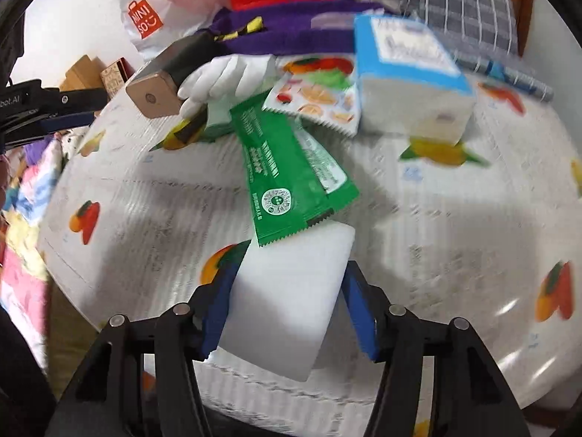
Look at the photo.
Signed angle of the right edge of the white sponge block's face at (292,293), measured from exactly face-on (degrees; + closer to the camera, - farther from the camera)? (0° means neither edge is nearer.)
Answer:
6
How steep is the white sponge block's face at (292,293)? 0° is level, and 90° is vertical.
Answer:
4 deg
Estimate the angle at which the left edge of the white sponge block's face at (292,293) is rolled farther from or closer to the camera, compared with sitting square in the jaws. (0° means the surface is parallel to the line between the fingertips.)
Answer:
7 deg farther from the camera
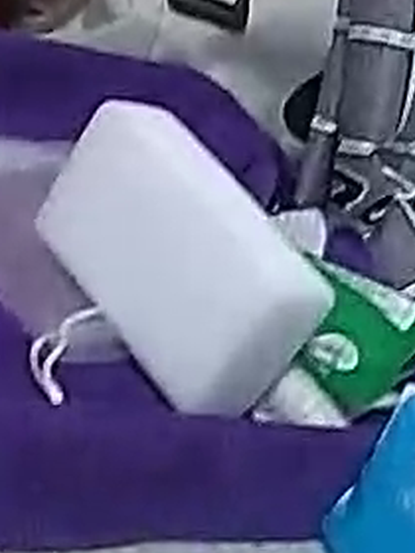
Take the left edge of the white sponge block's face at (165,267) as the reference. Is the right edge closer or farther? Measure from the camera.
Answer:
closer
